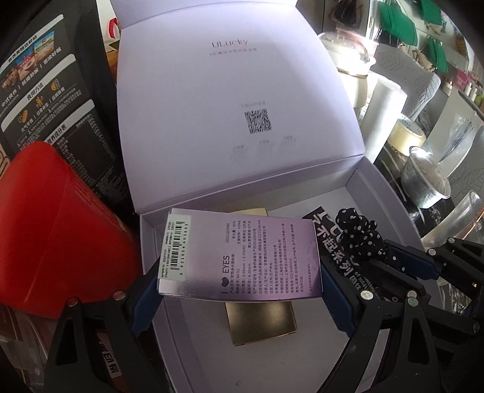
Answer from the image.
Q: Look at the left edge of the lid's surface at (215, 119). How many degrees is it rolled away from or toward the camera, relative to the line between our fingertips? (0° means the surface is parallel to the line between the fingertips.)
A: Toward by 8 degrees
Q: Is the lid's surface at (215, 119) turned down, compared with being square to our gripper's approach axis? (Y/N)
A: N
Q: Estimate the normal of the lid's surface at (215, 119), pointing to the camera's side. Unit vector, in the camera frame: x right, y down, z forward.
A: x=0.16, y=0.04, z=-0.99
